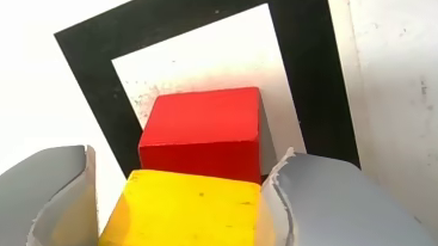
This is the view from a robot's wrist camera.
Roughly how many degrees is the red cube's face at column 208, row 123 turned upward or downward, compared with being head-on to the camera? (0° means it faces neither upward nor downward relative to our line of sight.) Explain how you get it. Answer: Normal (right, down, forward): (-0.11, -0.86, -0.50)
Result: 60° up
